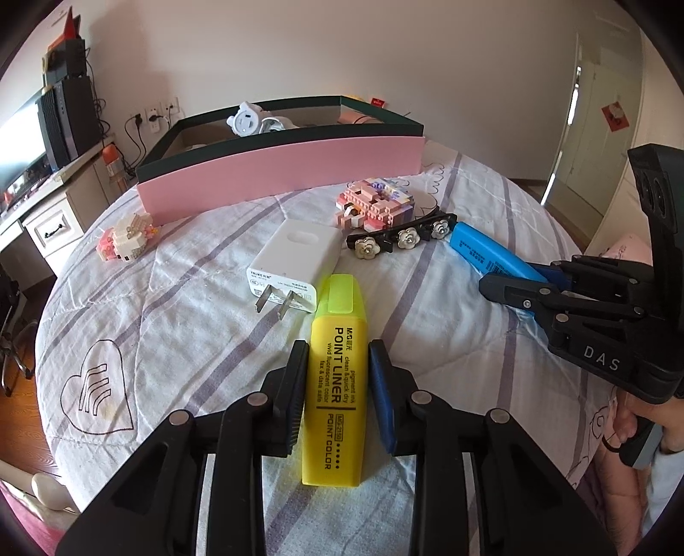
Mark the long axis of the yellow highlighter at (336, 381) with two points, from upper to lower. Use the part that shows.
(341, 273) and (330, 487)

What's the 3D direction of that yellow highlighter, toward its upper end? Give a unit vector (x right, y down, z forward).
x=0.04, y=-0.79, z=0.62

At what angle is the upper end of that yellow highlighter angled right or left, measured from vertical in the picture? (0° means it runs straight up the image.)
3 degrees right

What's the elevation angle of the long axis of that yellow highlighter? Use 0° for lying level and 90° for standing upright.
6 degrees

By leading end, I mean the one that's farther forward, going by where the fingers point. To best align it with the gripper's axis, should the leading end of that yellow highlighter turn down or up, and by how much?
turn it 37 degrees down

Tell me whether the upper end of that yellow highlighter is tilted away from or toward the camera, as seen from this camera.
away

